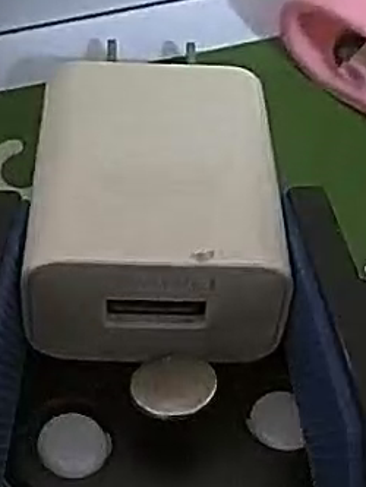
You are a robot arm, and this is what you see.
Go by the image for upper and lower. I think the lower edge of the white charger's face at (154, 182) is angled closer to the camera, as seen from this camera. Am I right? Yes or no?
yes
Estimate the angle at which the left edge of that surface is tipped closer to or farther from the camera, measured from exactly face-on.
0 deg
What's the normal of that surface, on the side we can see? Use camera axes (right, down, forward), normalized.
x=0.02, y=-0.60, z=-0.80
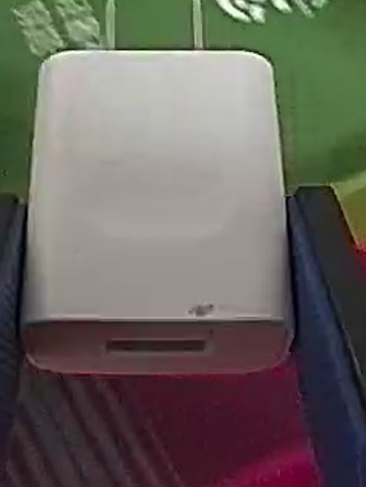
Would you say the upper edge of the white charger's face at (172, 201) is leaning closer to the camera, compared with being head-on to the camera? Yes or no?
no
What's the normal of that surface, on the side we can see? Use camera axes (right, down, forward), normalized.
x=0.05, y=-0.40, z=-0.91
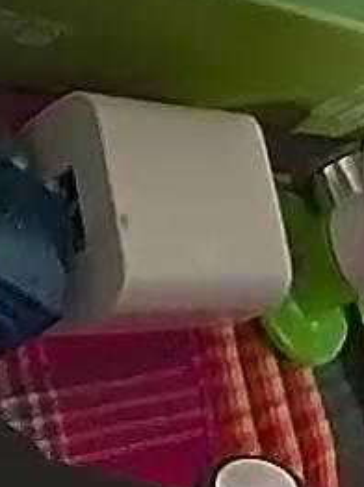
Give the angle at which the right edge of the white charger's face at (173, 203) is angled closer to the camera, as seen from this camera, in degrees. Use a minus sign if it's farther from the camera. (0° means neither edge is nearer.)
-47
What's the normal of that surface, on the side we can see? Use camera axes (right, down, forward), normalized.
x=0.69, y=-0.31, z=-0.65
